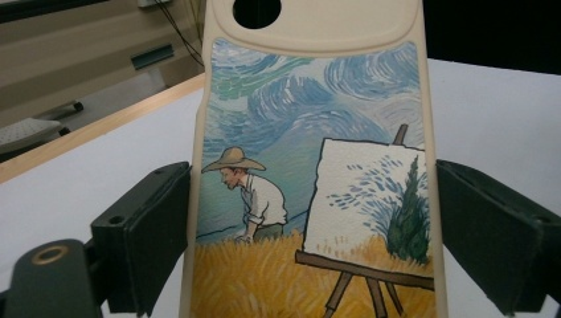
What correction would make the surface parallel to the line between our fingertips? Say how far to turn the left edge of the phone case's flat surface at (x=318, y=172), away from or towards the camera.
Turn it 1 degree towards the camera.
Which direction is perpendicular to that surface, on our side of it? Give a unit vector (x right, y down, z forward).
x=-0.02, y=-0.18, z=-0.98
